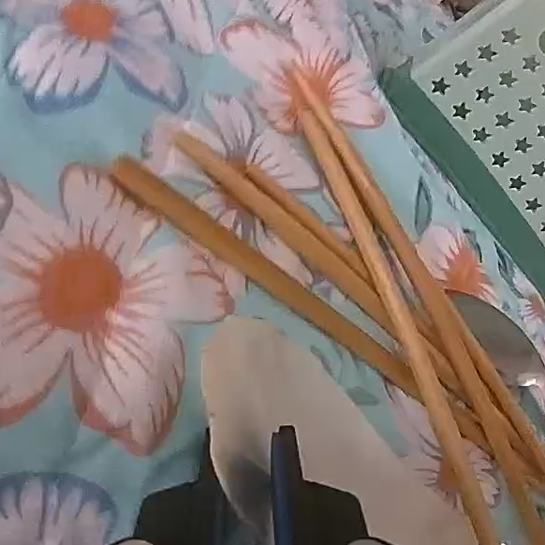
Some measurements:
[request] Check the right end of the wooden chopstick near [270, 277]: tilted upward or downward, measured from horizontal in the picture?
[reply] downward
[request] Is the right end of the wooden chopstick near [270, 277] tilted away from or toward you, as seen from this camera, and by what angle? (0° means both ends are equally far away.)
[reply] 26 degrees away from me
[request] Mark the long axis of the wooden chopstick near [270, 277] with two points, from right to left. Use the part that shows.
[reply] [427, 393] and [111, 163]
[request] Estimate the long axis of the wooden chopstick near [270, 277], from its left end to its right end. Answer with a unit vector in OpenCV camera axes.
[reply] x=0.74, y=0.54, z=0.39
